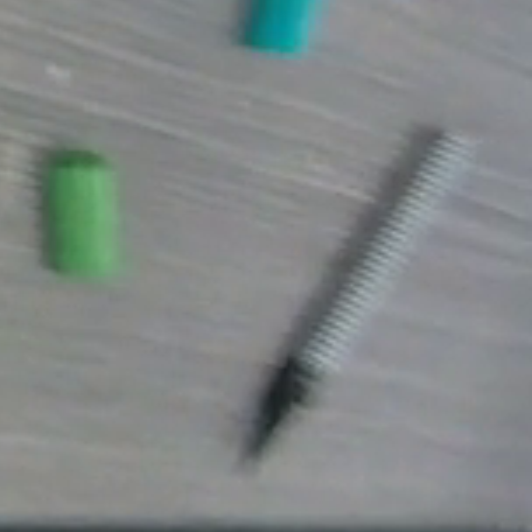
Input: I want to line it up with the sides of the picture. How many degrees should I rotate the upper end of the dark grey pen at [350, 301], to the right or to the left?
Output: turn it left by 33 degrees
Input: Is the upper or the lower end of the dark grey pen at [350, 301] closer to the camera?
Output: lower
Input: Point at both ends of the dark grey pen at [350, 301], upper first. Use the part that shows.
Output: [460, 134] and [247, 459]
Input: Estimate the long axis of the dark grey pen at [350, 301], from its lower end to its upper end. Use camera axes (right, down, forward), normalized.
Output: x=0.43, y=-0.81, z=0.41
